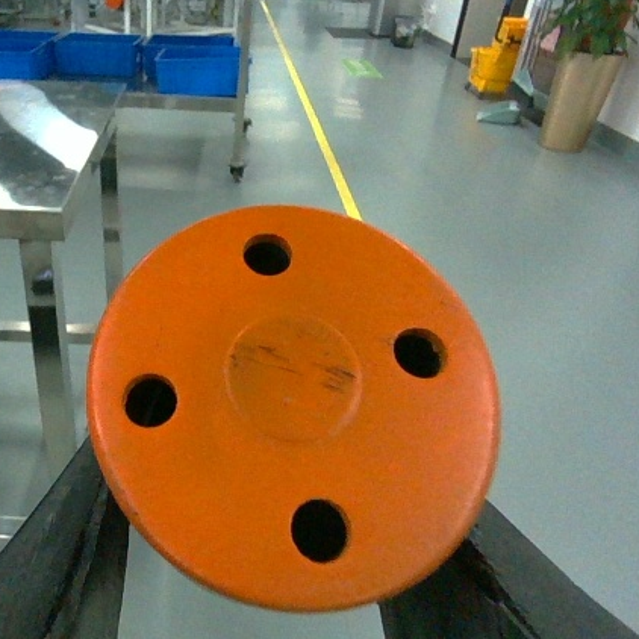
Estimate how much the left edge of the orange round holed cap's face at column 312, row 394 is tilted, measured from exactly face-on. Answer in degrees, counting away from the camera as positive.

-10

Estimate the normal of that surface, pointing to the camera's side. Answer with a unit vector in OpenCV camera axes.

(0.18, -0.10, -0.98)

